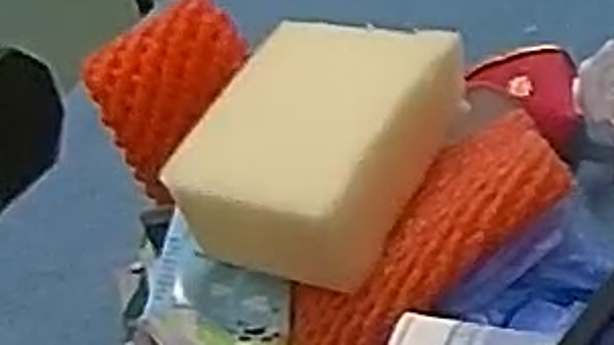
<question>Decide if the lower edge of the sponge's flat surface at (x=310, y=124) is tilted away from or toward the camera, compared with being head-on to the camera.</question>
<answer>Toward the camera</answer>
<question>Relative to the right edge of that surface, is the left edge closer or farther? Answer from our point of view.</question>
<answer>Farther</answer>
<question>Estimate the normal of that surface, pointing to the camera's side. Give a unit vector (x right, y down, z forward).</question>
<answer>[-0.38, -0.72, -0.58]</answer>
